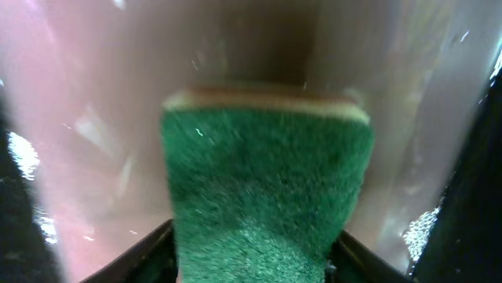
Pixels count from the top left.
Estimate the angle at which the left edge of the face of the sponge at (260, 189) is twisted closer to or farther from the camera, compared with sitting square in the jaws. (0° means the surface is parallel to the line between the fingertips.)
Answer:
3° farther from the camera.
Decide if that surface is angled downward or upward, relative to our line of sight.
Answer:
Downward.
